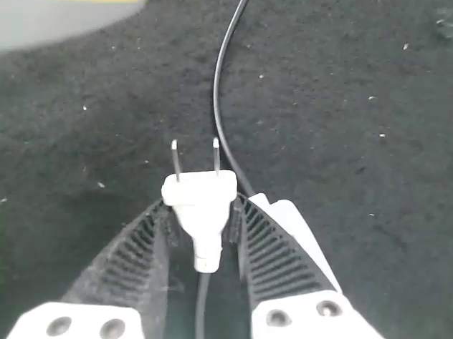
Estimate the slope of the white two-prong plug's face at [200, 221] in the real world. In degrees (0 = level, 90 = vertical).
25°

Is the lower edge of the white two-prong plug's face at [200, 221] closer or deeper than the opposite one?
deeper

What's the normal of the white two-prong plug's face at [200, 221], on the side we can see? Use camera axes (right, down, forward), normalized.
[-0.04, 0.18, -0.98]

